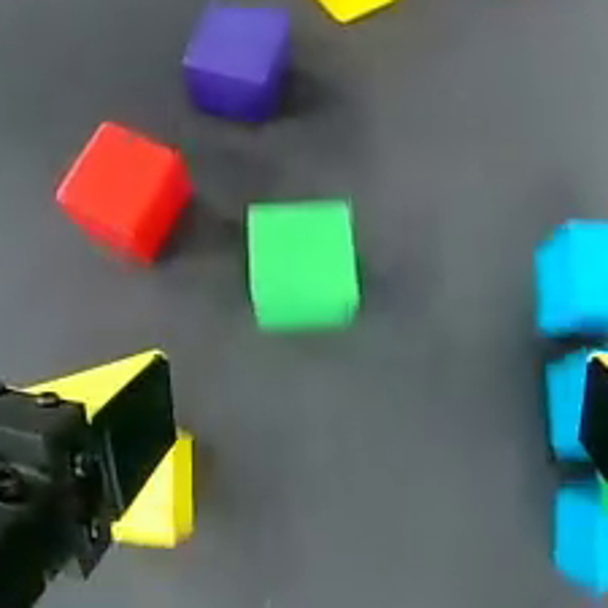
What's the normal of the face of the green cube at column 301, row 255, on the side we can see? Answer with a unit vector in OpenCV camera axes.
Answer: [0.01, -0.22, -0.97]
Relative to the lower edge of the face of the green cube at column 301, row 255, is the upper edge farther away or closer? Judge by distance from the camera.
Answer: Farther away.
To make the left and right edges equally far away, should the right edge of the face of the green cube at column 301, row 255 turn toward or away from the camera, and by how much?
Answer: Turn it 1° toward the camera.
